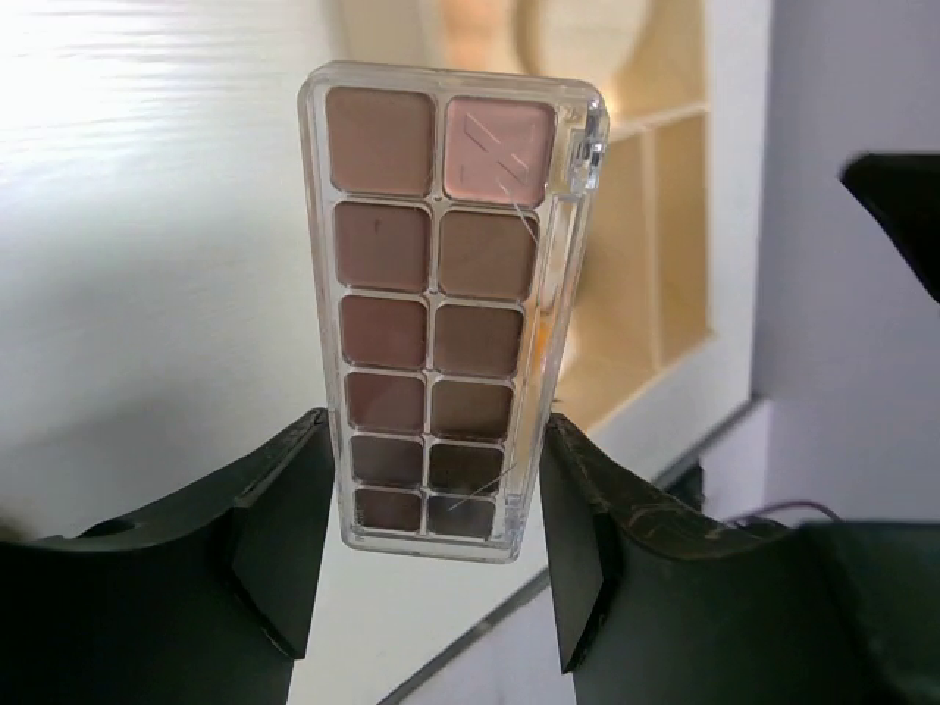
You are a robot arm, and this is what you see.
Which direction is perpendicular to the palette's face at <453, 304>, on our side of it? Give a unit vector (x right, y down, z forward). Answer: (-0.04, 0.54, -0.84)
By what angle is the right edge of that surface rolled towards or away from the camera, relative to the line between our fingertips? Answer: 3° towards.
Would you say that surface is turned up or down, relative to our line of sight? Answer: Down.
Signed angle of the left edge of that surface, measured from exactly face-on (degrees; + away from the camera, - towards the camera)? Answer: 4
